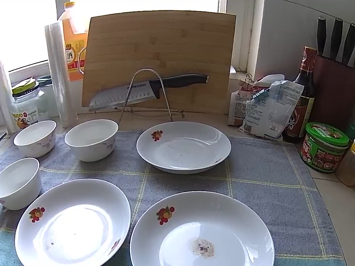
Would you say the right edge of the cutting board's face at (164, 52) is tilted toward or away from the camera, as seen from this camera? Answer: toward the camera
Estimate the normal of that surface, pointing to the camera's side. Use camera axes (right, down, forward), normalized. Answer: (-0.16, 0.10, -0.98)
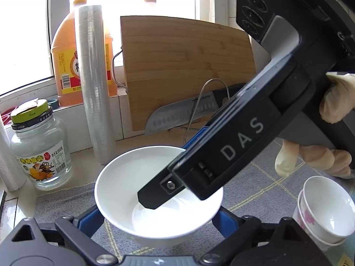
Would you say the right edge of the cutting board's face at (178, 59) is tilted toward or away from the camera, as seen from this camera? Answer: away from the camera
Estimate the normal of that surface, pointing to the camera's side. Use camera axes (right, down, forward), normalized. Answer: (0.40, 0.05, -0.91)
